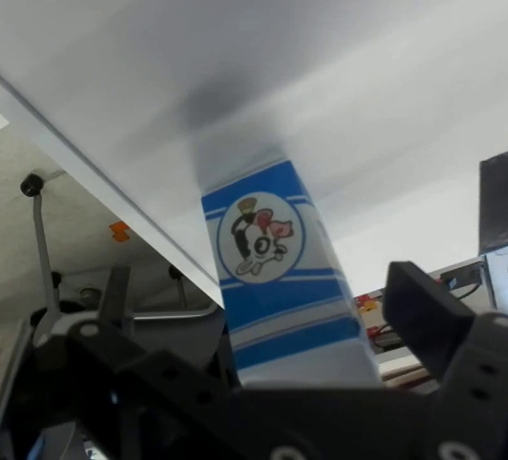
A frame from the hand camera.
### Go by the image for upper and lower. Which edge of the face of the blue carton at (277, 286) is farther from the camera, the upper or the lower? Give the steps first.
Normal (right, down, forward): x=-0.33, y=-0.47, z=-0.82
Result: The upper edge

